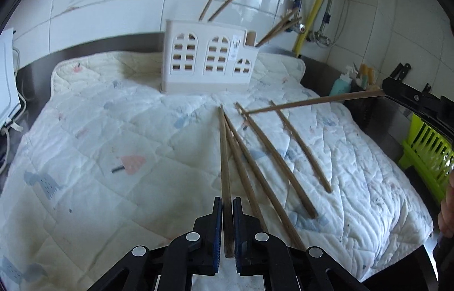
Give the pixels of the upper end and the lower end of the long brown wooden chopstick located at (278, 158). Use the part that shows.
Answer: (236, 103) and (316, 216)
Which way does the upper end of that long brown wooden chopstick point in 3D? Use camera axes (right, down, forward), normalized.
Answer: [-0.31, -0.63, 0.71]
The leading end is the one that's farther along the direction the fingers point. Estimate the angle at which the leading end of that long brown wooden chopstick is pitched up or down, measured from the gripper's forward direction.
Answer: 30° up
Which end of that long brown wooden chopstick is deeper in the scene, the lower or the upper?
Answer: upper
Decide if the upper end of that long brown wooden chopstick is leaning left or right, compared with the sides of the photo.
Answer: left
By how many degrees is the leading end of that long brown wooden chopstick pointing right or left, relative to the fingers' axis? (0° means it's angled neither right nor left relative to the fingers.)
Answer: 21° left
